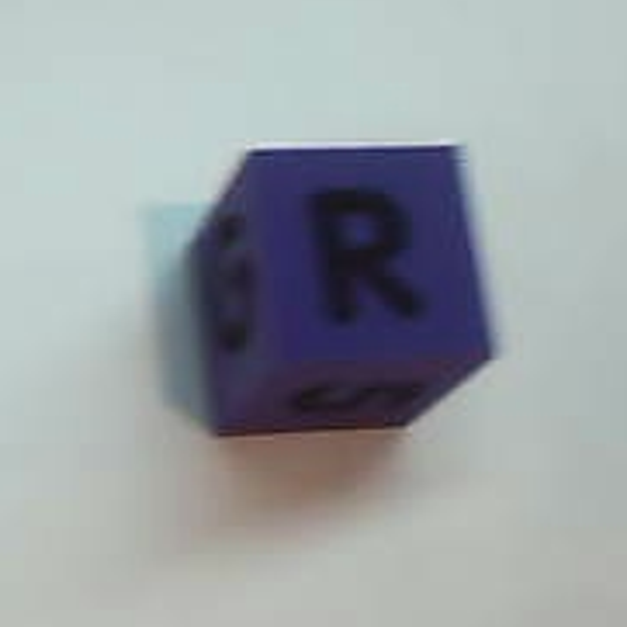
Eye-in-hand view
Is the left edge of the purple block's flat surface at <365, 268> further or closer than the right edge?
Closer.
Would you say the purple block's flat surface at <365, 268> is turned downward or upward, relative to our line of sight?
Up.
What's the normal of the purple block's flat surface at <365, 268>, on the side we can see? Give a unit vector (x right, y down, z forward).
(0.31, -0.34, -0.89)
